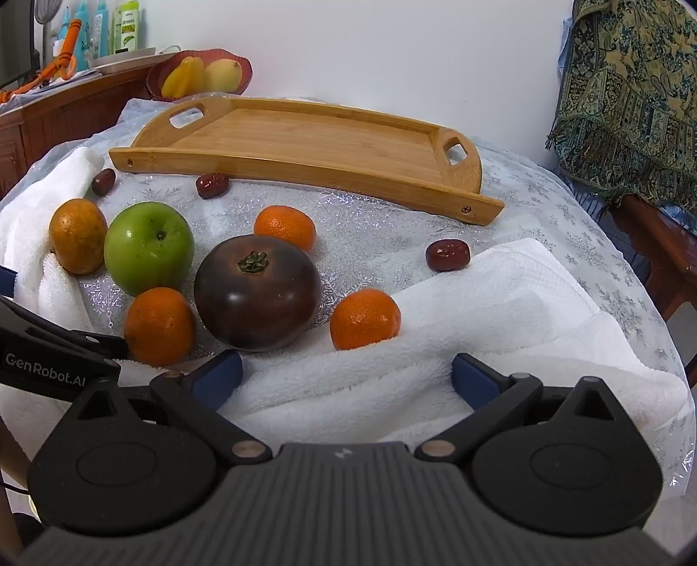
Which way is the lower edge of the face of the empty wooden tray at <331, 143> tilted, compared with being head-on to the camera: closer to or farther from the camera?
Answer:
Closer to the camera
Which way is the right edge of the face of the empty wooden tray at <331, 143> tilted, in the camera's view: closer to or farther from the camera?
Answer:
Farther from the camera
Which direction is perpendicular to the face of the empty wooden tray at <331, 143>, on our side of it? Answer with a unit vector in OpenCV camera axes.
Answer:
x=0.14, y=-0.74, z=-0.65
